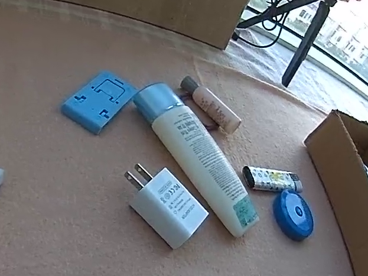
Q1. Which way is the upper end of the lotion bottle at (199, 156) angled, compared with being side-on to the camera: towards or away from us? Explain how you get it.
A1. Ends: upper (144, 86); lower (249, 230)
Axis, lower to upper (right, down, forward): (-0.59, -0.77, 0.23)
Result: away

